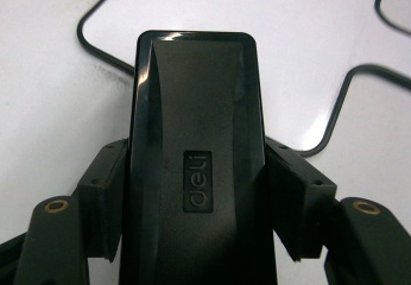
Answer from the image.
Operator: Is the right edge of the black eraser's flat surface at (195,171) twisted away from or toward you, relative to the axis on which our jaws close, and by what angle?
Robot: 1° away from me
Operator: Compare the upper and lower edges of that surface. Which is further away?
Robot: the upper edge
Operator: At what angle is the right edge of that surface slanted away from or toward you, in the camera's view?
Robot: 6° away from me
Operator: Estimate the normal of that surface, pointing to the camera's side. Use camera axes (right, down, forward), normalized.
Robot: (0.15, -0.29, -0.94)
